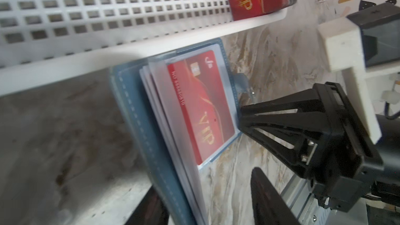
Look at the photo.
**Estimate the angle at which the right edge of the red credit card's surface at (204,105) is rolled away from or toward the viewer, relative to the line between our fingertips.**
Away by 43 deg

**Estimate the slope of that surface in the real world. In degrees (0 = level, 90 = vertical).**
2 deg

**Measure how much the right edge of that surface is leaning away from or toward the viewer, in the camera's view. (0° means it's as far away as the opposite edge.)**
Away by 42 deg

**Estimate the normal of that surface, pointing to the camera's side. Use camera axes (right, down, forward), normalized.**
[0.64, 0.06, -0.76]

